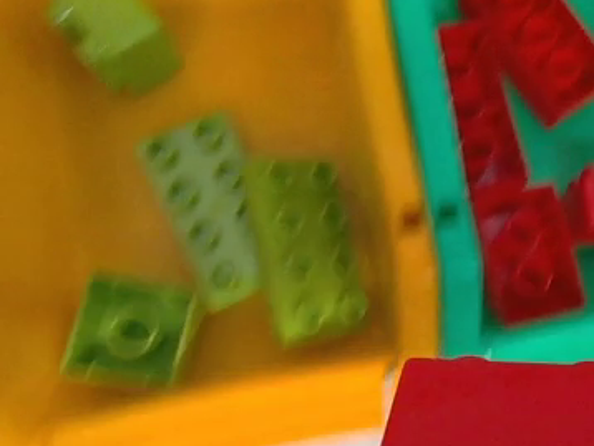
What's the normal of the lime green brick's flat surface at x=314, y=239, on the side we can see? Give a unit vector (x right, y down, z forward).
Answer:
[0.12, -0.31, -0.94]
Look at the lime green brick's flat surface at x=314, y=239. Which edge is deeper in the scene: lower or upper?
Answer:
Upper.
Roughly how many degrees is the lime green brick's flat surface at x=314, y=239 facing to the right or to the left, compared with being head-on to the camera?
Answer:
9° right.
